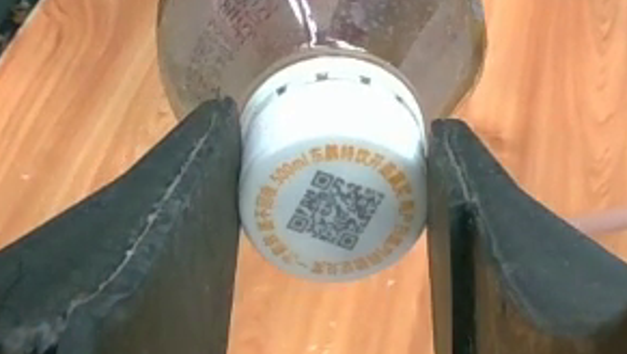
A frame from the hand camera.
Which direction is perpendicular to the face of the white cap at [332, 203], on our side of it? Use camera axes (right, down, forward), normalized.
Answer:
(-0.02, 0.53, -0.85)
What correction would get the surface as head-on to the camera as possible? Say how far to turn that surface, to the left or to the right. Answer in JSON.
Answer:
{"turn": "none", "degrees": 0}
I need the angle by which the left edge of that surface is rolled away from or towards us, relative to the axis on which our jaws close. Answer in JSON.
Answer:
{"direction": "towards", "degrees": 2}
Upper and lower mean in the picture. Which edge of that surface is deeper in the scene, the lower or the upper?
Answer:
the lower edge
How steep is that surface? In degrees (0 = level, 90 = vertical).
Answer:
62°
